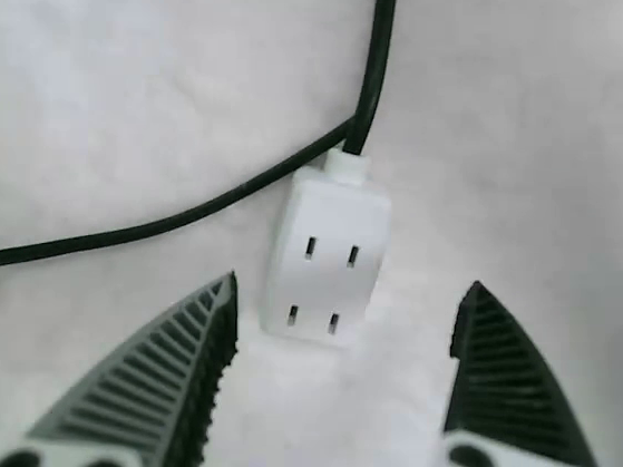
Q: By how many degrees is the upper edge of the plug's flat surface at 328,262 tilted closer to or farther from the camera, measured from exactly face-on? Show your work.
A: Normal (right, down, forward): x=0.05, y=0.46, z=-0.89
Result: closer to the camera by 31°
